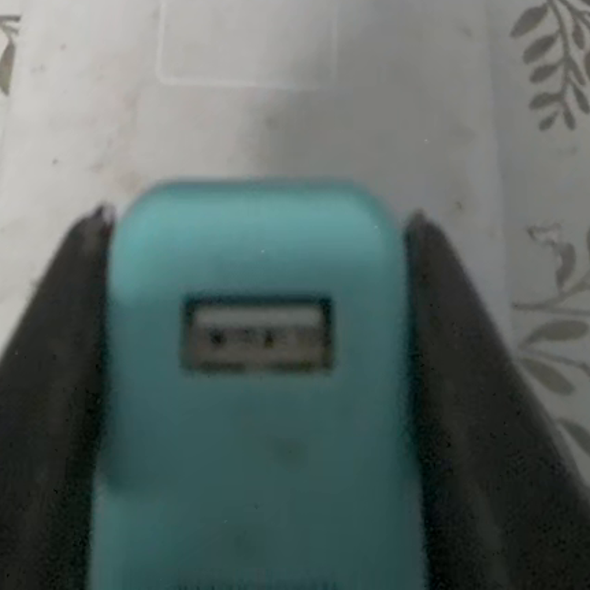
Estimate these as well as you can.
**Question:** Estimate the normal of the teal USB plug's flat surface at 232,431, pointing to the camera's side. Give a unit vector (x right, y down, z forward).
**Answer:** (0.04, 0.09, -1.00)

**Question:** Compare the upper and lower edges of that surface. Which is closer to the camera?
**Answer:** the upper edge

